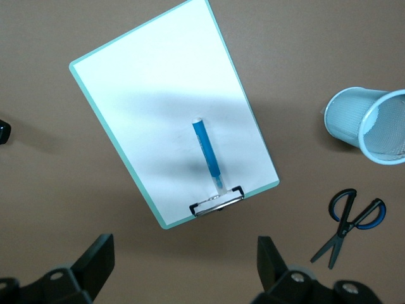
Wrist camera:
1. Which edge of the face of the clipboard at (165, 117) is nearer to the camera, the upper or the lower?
Upper
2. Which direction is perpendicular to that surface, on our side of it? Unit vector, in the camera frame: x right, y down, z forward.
[-0.02, 0.28, -0.96]
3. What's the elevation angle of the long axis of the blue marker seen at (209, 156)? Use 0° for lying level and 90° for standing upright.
2 degrees
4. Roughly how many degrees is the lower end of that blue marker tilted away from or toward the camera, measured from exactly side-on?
20 degrees away
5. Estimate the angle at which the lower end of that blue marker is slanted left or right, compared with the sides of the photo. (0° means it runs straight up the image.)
19 degrees right
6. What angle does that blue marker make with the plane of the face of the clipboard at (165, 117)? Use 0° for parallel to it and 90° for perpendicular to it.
3 degrees
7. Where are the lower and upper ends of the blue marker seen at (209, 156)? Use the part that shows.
(222, 194) and (196, 118)
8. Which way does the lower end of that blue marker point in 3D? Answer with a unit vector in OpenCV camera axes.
[0.32, 0.90, 0.30]
